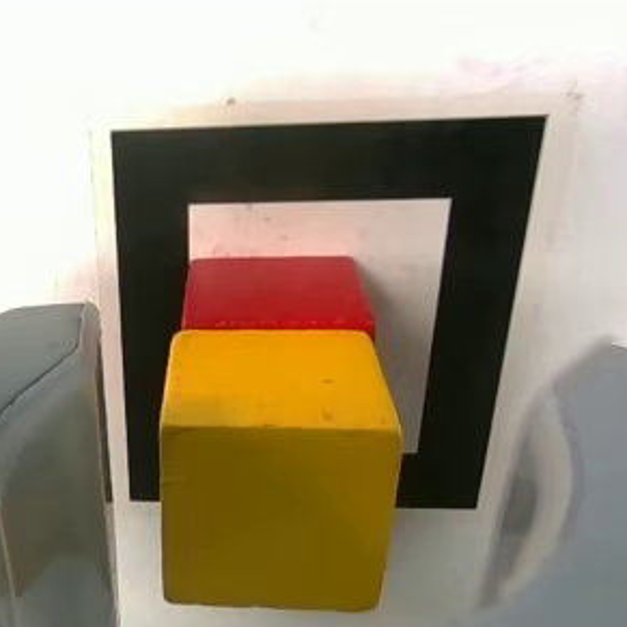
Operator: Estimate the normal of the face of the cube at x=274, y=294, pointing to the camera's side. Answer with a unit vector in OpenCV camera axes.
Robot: [0.04, -0.92, -0.38]
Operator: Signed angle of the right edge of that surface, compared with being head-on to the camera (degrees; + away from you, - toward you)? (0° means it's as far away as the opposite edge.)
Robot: 3
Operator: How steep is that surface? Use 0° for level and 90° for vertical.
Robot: 90 deg.
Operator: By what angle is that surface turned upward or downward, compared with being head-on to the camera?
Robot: Up by 69 deg.
